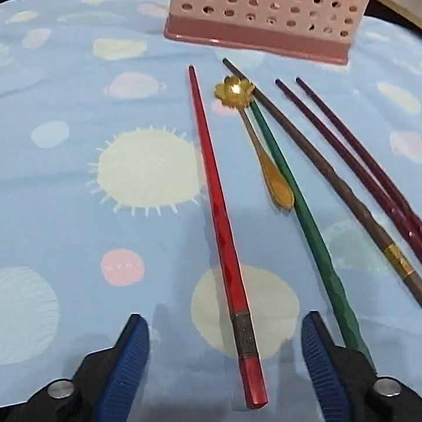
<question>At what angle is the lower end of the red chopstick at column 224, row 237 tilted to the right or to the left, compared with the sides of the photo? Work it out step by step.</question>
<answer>Ends: lower column 258, row 408; upper column 190, row 65
Result: 11 degrees right.</answer>
